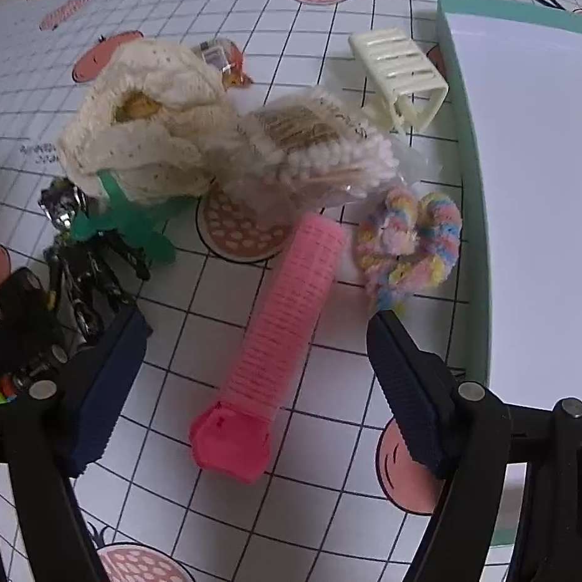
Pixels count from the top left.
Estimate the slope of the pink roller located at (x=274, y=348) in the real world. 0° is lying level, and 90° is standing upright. 3 degrees
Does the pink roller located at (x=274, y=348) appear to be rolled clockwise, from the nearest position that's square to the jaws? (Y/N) Y
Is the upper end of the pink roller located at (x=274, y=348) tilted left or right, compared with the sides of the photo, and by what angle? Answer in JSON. {"direction": "right", "degrees": 23}
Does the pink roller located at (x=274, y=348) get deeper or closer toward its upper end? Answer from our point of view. Deeper
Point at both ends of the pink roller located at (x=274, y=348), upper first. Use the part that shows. (x=326, y=217) and (x=217, y=475)
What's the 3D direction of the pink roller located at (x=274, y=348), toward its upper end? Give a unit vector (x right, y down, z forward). [0.36, -0.89, 0.28]
